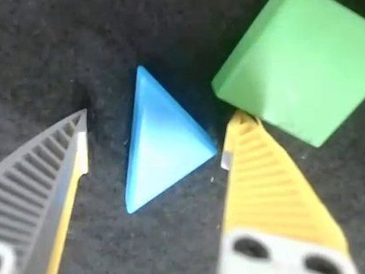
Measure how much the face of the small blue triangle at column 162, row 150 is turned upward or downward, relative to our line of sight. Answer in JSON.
{"direction": "down", "degrees": 32}
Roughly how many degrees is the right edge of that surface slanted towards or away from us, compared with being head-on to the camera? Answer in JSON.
{"direction": "away", "degrees": 5}
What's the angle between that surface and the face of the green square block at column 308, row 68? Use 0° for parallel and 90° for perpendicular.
4 deg
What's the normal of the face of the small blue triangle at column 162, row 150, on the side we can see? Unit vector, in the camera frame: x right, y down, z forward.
x=0.12, y=0.49, z=-0.86
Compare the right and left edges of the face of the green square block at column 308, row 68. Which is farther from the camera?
The right edge
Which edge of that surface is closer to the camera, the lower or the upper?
The upper edge
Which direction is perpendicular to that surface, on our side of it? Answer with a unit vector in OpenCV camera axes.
x=0.10, y=0.54, z=-0.83
